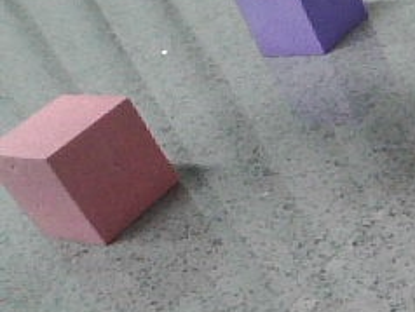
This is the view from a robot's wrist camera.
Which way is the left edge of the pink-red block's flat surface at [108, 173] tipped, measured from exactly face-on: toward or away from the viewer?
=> Toward the viewer.
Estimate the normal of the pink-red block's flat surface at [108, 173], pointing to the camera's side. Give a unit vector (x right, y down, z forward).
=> [0.62, 0.10, -0.78]
